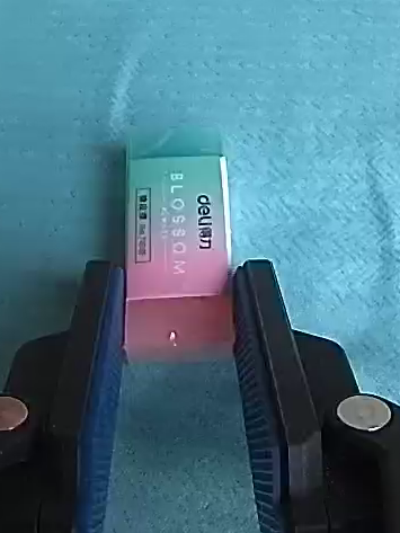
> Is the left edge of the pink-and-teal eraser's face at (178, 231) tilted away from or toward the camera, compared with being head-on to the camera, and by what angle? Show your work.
Normal (right, down, forward): [0.01, -0.46, -0.89]
Result: 1° away from the camera.
